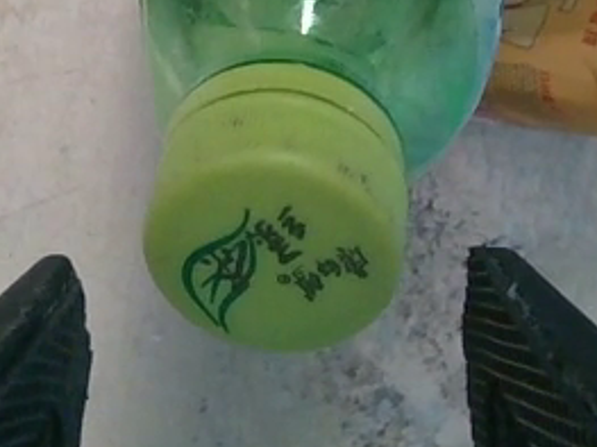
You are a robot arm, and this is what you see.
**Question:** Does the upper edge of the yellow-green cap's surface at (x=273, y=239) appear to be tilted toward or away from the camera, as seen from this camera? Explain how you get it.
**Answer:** Normal (right, down, forward): [-0.07, 0.63, -0.77]
Result: toward

